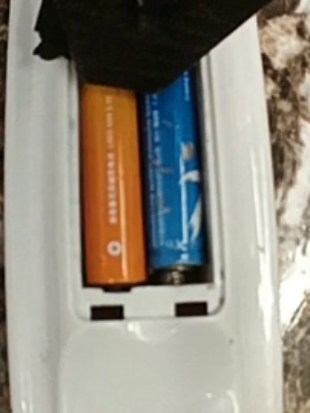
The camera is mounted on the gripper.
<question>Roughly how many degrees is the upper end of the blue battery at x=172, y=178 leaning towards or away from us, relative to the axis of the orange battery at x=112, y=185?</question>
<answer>1° towards</answer>
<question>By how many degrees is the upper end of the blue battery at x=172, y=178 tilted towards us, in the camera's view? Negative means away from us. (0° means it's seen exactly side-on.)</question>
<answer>-11</answer>
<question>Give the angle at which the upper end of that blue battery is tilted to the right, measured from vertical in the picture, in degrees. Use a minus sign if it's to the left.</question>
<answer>-4</answer>
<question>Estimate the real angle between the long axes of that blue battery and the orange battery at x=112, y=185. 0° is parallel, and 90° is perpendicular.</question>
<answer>1°</answer>
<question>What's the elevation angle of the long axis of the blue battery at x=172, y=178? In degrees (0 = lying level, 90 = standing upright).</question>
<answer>0°</answer>
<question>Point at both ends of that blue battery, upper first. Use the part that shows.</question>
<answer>x=165, y=73 and x=179, y=283</answer>
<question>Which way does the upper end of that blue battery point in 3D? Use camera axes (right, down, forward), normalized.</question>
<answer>x=-0.06, y=-0.99, z=0.13</answer>
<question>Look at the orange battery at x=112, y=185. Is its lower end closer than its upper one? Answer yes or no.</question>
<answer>Yes</answer>
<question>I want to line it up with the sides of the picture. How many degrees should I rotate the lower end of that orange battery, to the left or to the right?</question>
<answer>Turn it 2° left</answer>
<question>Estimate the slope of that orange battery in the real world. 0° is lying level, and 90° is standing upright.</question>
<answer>1°</answer>
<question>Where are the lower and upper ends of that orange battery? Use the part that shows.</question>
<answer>x=116, y=286 and x=109, y=84</answer>
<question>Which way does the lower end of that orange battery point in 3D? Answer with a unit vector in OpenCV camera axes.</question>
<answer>x=0.05, y=0.99, z=-0.14</answer>
